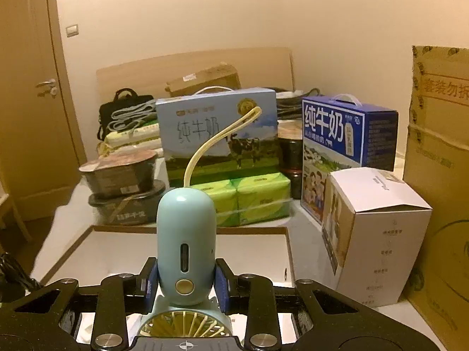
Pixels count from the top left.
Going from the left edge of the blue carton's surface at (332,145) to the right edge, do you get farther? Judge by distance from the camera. No
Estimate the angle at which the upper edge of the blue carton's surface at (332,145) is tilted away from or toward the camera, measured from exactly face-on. Toward by 10 degrees
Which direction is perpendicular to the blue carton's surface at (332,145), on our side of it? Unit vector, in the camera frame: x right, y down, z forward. x=-0.96, y=0.15, z=-0.24
